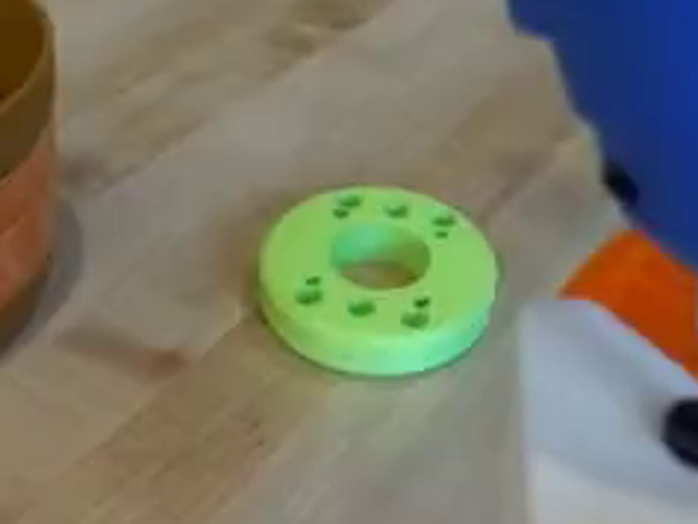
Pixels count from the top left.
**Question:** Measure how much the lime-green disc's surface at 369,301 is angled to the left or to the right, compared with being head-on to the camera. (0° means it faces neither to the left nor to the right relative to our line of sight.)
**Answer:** To the right by 3°.

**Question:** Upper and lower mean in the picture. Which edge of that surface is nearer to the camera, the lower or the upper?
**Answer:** The lower edge.

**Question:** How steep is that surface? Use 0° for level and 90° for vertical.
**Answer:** 1°.

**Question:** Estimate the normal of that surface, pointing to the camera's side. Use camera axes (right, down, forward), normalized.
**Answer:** (0.03, -0.75, -0.66)

